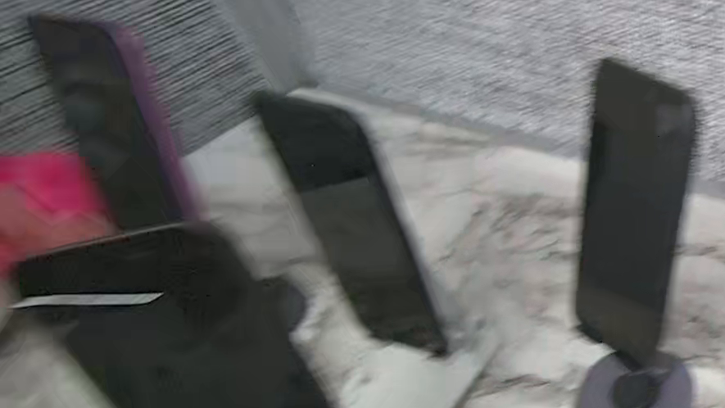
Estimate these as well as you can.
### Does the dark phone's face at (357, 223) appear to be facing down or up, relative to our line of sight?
Down.

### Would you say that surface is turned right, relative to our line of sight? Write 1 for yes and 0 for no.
0

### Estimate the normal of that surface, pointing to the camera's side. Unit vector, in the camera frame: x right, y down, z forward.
[-0.71, 0.45, -0.55]

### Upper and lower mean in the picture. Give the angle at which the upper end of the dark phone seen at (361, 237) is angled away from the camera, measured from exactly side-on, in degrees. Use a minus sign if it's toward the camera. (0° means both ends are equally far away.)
-24

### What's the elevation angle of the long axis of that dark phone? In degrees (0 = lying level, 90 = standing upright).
77 deg.

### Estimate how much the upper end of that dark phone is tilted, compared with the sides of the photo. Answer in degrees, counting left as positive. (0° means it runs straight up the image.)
24

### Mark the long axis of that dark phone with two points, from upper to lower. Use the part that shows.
(294, 86) and (418, 364)

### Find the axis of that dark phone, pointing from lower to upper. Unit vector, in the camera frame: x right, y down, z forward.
[-0.29, -0.89, -0.36]

